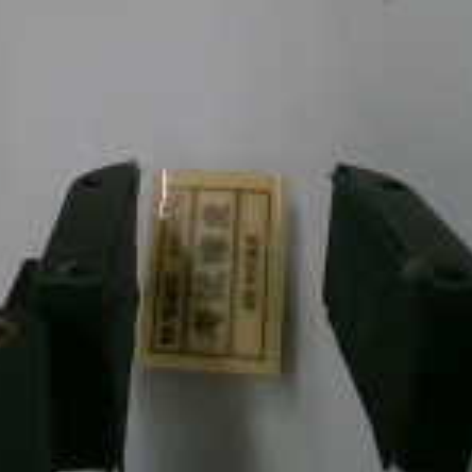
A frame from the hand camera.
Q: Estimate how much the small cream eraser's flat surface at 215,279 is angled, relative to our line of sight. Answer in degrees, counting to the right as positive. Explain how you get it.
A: Normal (right, down, forward): x=0.00, y=-0.23, z=-0.97
Result: -1
